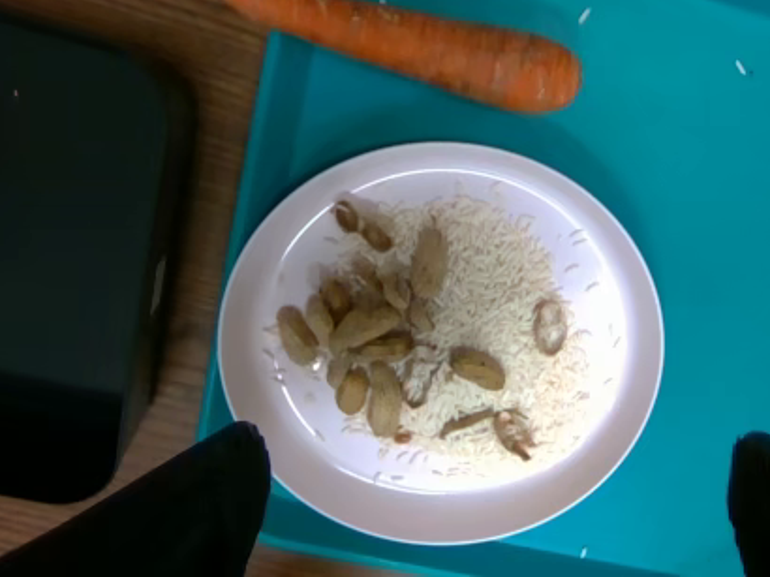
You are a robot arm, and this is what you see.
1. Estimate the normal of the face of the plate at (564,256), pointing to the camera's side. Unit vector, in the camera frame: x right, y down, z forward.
[-0.13, 0.35, -0.93]
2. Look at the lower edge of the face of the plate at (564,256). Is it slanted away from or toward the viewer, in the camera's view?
away
